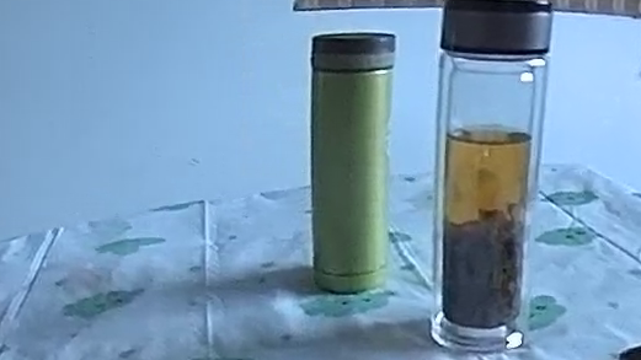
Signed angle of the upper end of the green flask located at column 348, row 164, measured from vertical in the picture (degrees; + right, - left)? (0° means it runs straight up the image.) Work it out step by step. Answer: Ends: upper column 351, row 34; lower column 351, row 294
Result: 0
